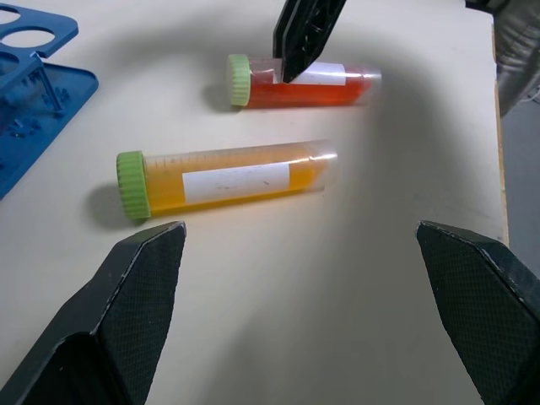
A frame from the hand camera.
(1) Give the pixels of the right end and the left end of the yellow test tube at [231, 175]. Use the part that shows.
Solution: [337, 160] and [119, 192]
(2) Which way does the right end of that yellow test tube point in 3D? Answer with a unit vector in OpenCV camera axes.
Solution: (0.94, -0.17, 0.28)
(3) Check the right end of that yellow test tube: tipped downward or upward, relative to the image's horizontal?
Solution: up
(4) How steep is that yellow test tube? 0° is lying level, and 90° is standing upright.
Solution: 0 degrees
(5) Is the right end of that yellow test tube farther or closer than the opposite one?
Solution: farther
